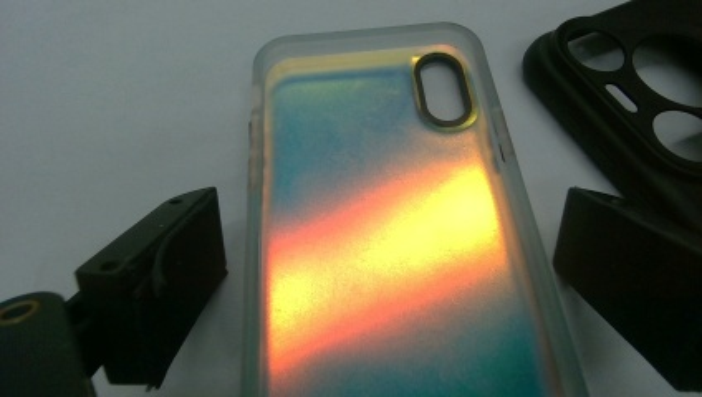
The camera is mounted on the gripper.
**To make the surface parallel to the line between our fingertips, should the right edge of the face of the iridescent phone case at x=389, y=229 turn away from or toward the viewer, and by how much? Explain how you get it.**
Normal (right, down, forward): [-0.02, -0.41, -0.91]
Line between the fingertips: [1.00, 0.00, 0.00]
Result: Turn it 1 deg away from the viewer.

